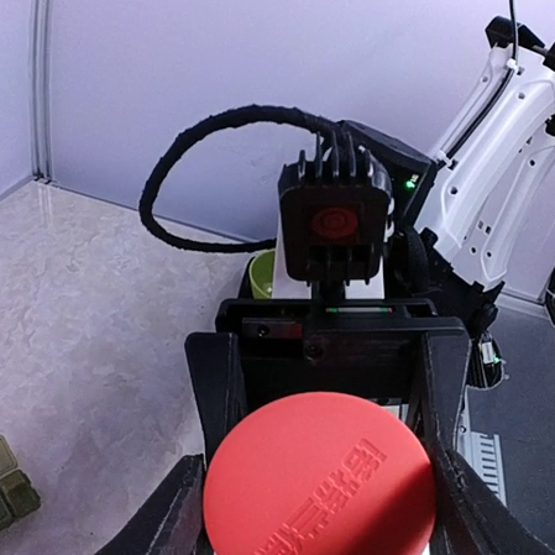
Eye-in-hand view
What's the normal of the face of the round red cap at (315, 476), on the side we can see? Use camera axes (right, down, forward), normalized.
x=-0.01, y=-0.45, z=-0.90

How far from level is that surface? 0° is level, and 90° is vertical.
27 degrees

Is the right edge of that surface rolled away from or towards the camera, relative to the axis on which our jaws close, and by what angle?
4 degrees away from the camera

